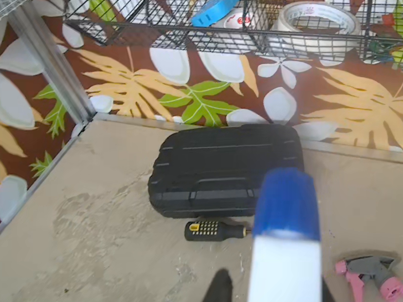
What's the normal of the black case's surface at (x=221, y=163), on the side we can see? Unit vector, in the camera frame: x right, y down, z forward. [-0.24, -0.64, -0.73]
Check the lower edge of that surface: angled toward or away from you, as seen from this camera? toward
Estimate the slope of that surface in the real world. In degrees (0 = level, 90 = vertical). 0°
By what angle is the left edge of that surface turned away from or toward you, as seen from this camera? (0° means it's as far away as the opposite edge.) away by 14°
